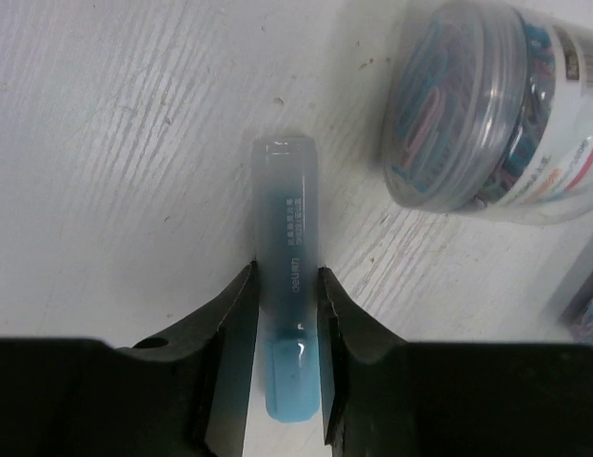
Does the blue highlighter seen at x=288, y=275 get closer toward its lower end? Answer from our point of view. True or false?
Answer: false
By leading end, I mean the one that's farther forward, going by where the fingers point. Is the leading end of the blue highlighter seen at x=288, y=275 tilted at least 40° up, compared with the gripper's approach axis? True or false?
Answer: true
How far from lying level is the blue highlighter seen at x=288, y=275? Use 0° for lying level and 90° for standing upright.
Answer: 5°
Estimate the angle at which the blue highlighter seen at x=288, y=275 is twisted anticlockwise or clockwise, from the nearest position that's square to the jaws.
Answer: 2° anticlockwise
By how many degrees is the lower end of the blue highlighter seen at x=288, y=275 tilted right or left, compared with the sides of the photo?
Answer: 1° right
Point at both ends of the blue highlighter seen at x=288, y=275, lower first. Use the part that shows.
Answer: x=292, y=422 and x=285, y=137
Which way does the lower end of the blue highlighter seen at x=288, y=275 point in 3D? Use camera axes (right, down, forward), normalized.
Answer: x=0.02, y=0.98, z=0.20
